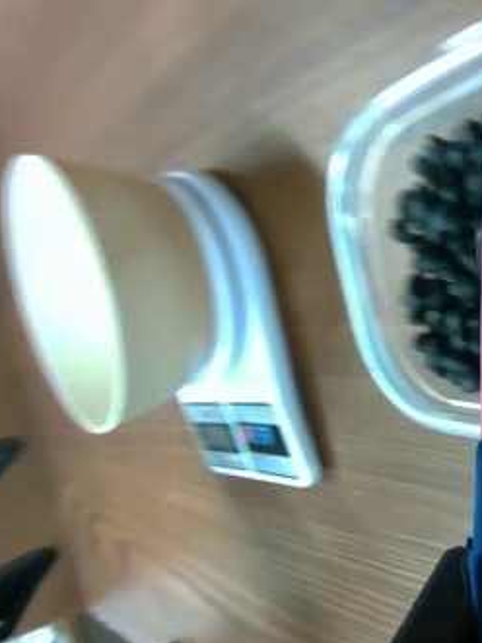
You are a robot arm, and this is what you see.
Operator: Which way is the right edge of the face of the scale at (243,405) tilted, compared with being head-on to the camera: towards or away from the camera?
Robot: Towards.
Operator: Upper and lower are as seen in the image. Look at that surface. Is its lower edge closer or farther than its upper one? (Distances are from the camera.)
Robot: Farther.
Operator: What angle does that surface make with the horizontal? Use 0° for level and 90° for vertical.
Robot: 5°.
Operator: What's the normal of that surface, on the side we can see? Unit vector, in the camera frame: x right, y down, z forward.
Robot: (-0.85, 0.30, -0.44)
